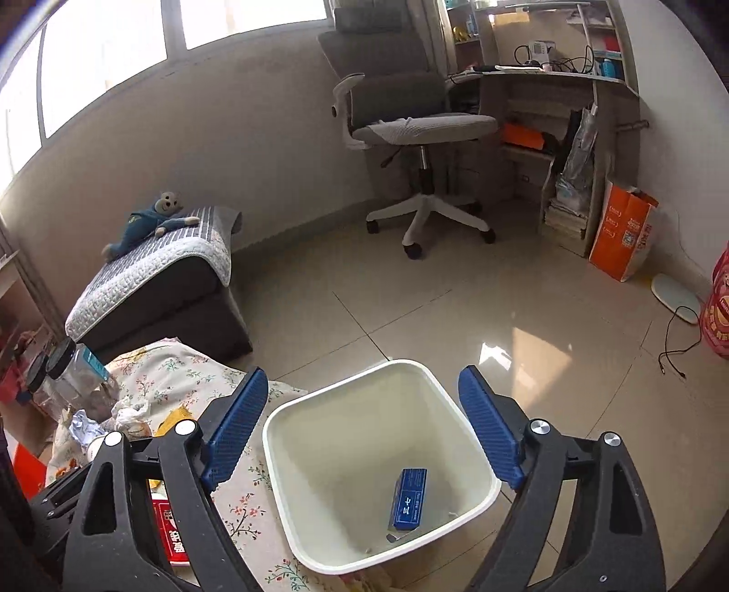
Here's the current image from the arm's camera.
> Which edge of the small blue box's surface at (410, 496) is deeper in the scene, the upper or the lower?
Upper.
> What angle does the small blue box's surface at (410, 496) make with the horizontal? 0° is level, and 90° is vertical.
11°.
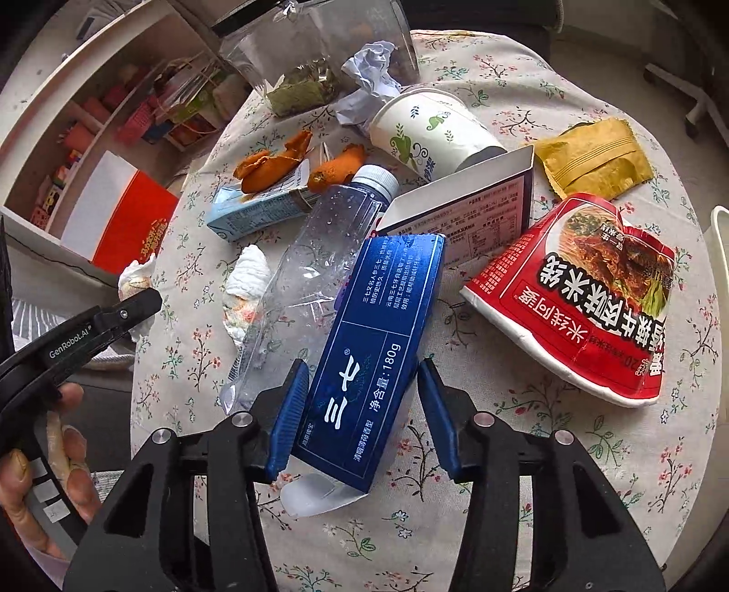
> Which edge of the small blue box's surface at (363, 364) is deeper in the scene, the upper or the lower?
Upper.
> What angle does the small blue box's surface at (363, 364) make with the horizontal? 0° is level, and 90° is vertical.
6°.
